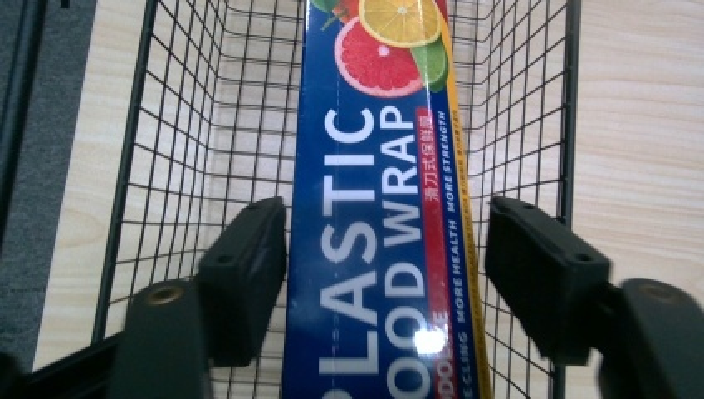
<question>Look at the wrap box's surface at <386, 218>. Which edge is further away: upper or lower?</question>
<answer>upper</answer>
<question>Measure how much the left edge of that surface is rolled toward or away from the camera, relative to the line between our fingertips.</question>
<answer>3° toward</answer>
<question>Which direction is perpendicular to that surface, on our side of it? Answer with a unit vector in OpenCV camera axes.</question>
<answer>(0.05, -0.31, -0.95)</answer>
